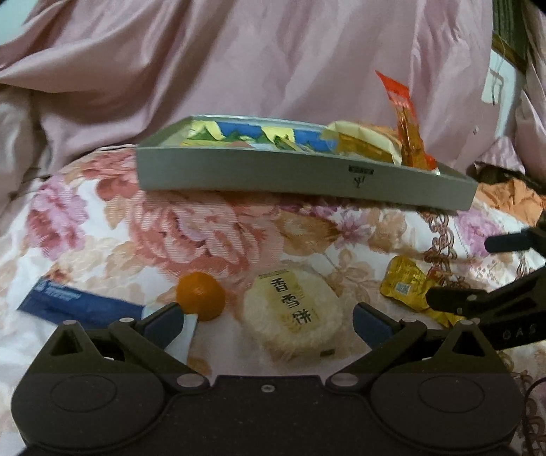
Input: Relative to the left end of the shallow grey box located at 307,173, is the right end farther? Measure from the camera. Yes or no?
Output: yes
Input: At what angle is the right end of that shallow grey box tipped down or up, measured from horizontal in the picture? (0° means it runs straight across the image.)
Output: down by 5 degrees
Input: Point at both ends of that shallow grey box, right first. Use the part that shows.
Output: 475,200 and 136,168
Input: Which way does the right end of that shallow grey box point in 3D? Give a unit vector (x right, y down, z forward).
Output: x=0.99, y=0.04, z=0.13
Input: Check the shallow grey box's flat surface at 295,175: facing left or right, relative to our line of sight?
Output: right
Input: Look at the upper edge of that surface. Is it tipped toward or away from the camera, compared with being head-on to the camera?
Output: toward the camera
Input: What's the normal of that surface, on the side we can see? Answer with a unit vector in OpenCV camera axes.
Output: x=0.10, y=0.61, z=-0.78
